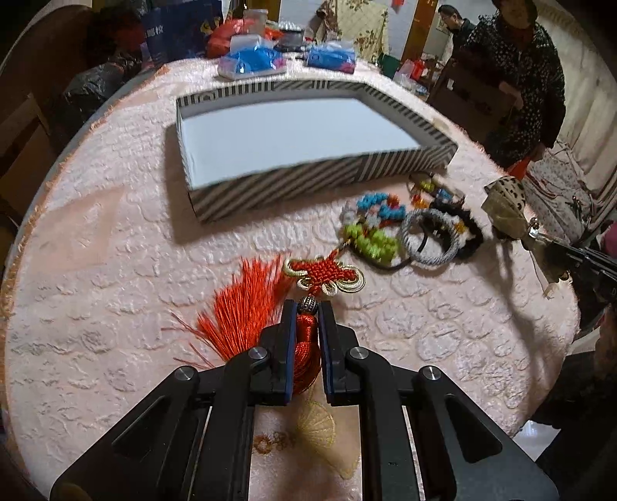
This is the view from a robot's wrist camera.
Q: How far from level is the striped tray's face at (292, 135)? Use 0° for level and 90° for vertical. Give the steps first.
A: Normal (right, down, forward): x=0.14, y=-0.53, z=-0.83
Up: x=0.14, y=-0.55, z=-0.83
Result: 1°
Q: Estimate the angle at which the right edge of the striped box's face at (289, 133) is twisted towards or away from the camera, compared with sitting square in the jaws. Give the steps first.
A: Normal (right, down, forward): x=0.15, y=-0.53, z=-0.83
Line between the fingertips: x=1.00, y=0.01, z=0.03
Result: 7° away
